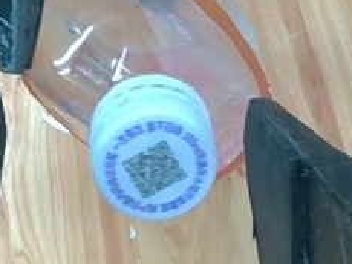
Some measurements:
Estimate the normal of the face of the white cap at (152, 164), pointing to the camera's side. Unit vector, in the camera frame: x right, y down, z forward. [0.07, 0.51, -0.86]
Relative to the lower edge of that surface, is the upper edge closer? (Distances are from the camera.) yes
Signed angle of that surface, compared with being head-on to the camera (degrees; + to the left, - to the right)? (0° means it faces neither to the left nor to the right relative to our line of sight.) -2
